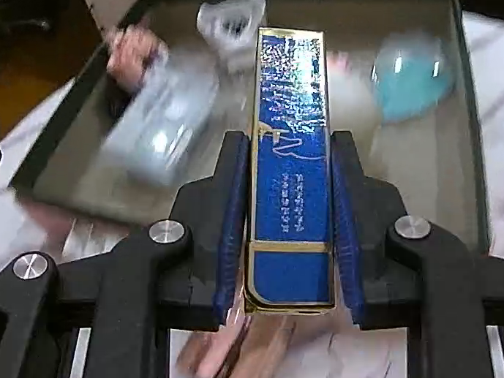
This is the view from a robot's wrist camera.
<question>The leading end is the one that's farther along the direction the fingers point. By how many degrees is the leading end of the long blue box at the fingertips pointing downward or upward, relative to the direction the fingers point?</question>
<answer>up by 32 degrees</answer>
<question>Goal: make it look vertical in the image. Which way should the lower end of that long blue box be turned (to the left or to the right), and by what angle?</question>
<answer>turn it right by 1 degree</answer>
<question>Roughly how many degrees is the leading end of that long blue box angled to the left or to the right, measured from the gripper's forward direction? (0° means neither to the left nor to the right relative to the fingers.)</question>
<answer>right by 1 degree</answer>
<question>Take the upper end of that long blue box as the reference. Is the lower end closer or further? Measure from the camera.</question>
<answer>closer</answer>
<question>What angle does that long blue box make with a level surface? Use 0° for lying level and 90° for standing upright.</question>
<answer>9 degrees</answer>
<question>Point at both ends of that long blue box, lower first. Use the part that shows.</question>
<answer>(x=288, y=312) and (x=292, y=28)</answer>
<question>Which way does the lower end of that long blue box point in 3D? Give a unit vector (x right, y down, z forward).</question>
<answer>x=-0.06, y=0.92, z=-0.39</answer>
